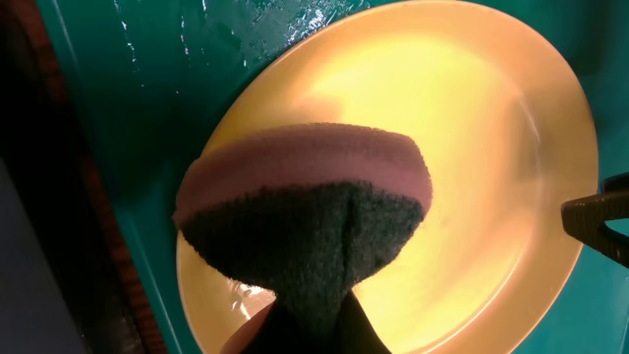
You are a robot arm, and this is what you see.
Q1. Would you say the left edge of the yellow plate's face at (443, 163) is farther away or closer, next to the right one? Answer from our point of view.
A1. Closer

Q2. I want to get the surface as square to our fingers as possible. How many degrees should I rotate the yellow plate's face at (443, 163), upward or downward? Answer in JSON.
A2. {"turn": "down", "degrees": 9}

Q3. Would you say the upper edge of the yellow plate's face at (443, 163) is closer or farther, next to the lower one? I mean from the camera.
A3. Closer

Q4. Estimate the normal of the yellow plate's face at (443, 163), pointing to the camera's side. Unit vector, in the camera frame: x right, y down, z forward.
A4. [0.26, 0.29, -0.92]

